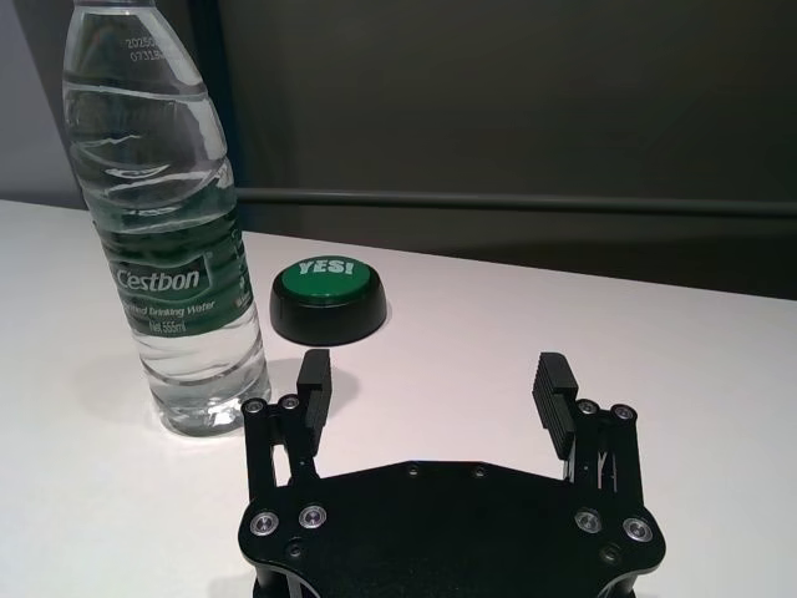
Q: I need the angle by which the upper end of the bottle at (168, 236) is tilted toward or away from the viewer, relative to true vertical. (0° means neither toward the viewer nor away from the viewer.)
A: 0 deg
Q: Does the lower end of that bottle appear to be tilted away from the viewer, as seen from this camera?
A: Yes
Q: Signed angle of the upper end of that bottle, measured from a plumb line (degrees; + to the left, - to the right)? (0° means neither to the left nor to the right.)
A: 1
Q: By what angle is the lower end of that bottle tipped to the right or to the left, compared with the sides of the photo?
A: To the right by 16 deg
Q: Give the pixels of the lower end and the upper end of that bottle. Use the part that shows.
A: (225, 431) and (101, 0)
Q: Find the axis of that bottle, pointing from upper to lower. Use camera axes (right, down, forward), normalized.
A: x=0.02, y=0.86, z=0.52
